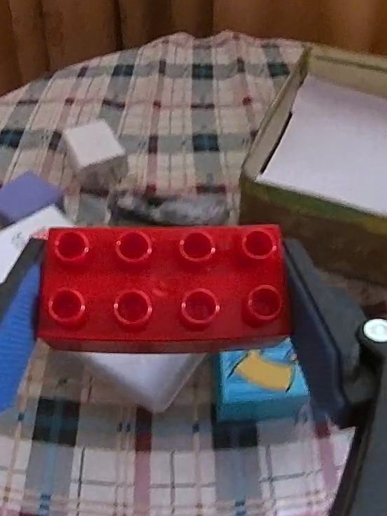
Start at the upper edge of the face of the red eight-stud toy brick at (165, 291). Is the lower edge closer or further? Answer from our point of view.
closer
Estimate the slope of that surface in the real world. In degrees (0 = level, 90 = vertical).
19 deg
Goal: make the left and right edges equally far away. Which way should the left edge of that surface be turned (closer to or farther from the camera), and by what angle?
0 deg
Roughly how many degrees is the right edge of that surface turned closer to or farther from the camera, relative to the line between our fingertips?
1 deg closer
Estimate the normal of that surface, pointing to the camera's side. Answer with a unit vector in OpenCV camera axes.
[0.06, -0.31, -0.95]
